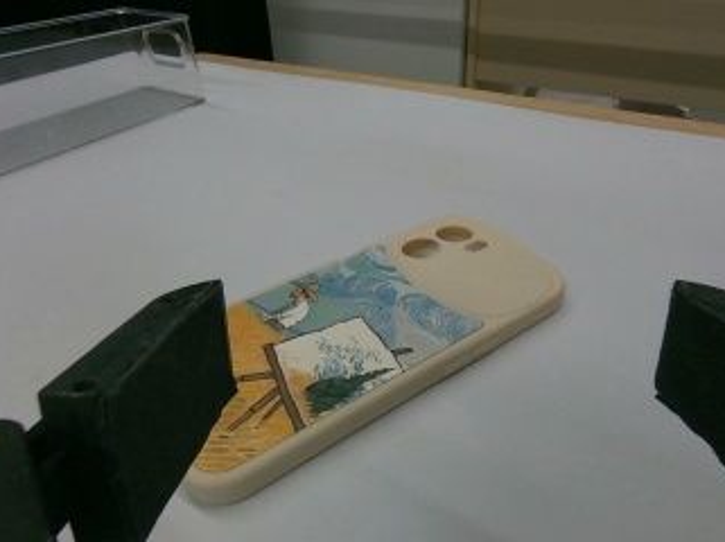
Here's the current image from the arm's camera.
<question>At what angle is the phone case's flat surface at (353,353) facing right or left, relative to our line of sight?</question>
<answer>left by 6°</answer>
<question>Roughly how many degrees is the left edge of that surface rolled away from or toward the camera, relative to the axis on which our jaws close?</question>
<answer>away from the camera by 1°</answer>
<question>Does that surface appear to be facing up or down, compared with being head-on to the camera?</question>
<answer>up</answer>
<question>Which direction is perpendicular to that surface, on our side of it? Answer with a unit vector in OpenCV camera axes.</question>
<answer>[-0.06, -0.78, -0.62]</answer>
